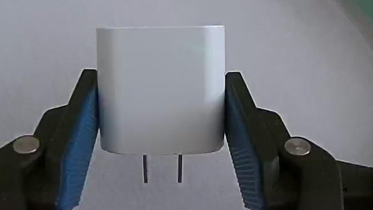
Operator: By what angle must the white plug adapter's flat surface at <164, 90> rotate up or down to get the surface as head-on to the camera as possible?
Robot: Turn it 8° up.
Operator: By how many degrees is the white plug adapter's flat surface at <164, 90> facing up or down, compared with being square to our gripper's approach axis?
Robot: 24° up.
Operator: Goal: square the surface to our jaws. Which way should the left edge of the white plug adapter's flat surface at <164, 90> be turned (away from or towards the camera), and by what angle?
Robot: Turn it 3° away from the camera.
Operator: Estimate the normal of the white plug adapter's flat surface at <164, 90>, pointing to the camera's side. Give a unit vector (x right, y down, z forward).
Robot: x=0.13, y=0.17, z=-0.98
